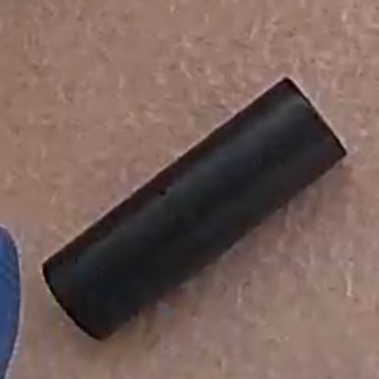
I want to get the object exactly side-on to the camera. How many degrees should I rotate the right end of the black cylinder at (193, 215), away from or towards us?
turn it away from us by 8°
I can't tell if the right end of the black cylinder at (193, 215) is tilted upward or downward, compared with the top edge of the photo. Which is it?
upward
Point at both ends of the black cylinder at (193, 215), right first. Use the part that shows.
(319, 111) and (66, 316)
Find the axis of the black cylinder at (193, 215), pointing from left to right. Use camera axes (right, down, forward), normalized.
(0.77, -0.63, -0.12)
